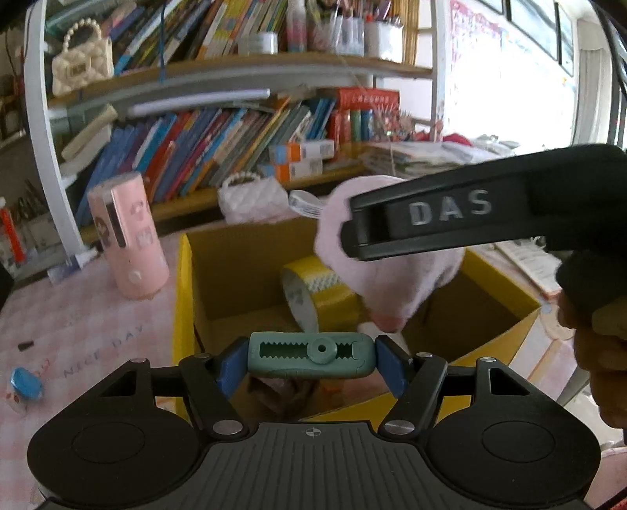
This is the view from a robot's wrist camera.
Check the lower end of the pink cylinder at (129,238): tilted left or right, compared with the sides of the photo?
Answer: right
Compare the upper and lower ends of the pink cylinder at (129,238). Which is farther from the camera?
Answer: lower
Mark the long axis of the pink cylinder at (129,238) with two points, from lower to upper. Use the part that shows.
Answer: (149,298) and (114,177)
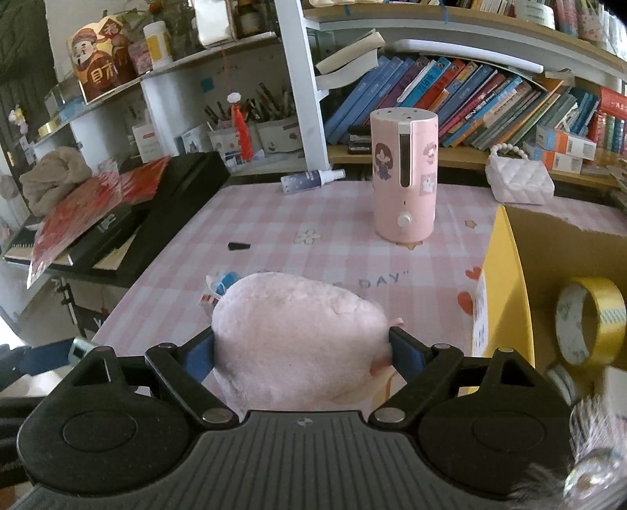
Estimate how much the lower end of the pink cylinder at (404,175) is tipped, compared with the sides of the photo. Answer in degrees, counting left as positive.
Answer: -1
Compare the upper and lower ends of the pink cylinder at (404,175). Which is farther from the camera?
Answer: lower
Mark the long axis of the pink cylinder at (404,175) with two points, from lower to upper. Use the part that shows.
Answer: (403,243) and (402,108)
